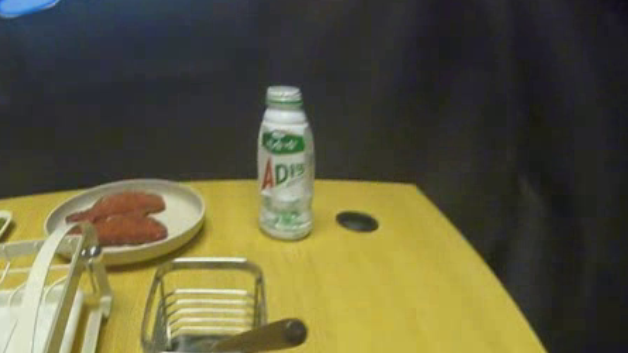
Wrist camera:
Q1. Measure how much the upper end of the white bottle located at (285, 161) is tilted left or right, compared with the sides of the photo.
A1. 1 degree left.

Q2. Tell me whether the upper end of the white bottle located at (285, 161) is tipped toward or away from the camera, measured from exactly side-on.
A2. Toward.

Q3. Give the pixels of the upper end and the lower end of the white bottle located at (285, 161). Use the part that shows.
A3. (282, 86) and (285, 238)

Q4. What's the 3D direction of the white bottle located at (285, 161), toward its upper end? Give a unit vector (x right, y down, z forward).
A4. x=0.06, y=-0.95, z=-0.31

